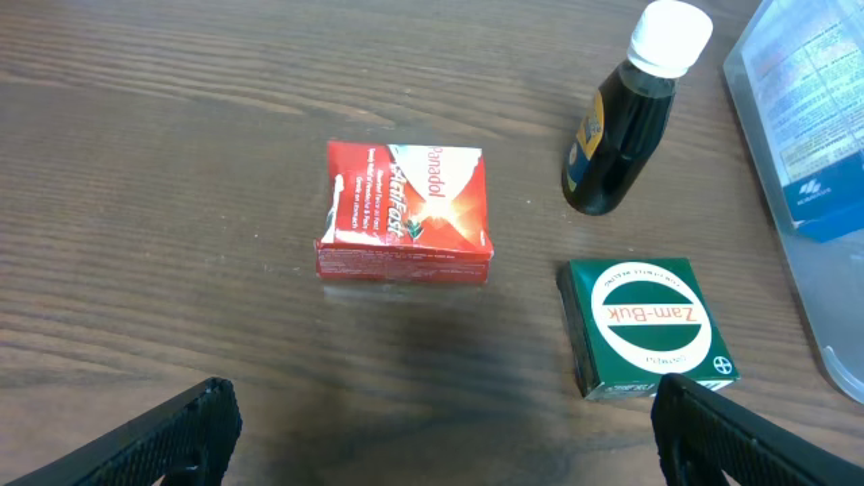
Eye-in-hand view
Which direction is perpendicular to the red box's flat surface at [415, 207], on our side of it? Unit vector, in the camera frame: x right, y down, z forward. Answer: x=0.12, y=-0.48, z=-0.87
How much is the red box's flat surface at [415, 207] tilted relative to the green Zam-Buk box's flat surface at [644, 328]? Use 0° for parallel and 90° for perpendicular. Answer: 6°.
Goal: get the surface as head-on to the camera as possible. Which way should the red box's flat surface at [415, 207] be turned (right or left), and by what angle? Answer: Turn it left by 6°.
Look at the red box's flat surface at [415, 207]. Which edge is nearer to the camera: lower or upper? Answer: Lower.
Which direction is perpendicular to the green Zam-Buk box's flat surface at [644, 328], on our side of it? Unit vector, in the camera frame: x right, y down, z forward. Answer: x=0.05, y=-0.55, z=-0.83
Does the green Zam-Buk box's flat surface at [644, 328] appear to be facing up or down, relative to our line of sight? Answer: Up.
